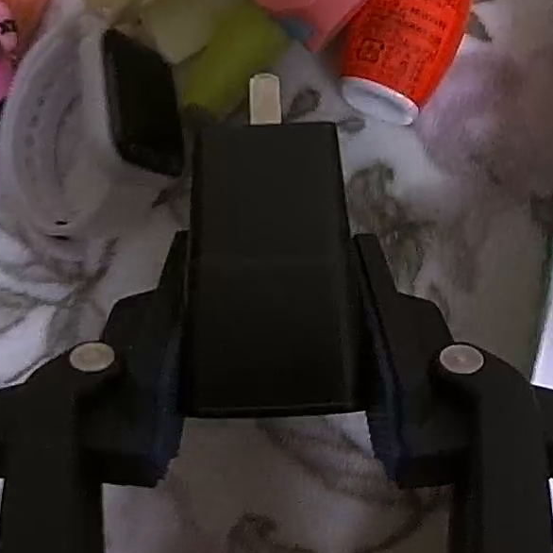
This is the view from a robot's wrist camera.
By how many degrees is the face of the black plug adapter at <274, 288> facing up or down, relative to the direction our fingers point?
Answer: 44° up
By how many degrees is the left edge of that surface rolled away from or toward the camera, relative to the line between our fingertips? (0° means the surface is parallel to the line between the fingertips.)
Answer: 1° away
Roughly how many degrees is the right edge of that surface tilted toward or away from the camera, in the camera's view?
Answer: 1° toward
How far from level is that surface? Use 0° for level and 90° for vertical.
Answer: 13°
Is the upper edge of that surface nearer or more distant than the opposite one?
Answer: more distant
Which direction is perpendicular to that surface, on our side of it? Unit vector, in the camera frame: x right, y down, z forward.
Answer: (-0.01, -0.20, -0.98)
